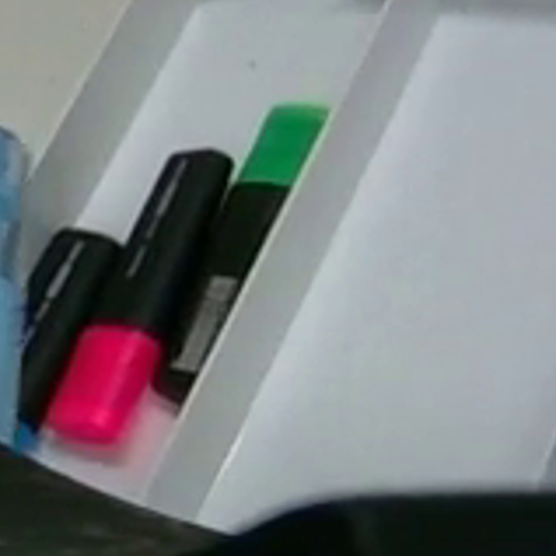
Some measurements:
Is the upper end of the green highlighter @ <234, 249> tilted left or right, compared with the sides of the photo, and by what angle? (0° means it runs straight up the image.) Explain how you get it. Ends: upper <298, 97>; lower <171, 399>
Result: 23 deg right
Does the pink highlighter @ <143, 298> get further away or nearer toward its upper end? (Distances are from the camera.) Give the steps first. Ends: upper <208, 148>; lower <79, 447>
Axis, lower to upper (right, down, forward): x=0.30, y=-0.82, z=0.48
Result: further away
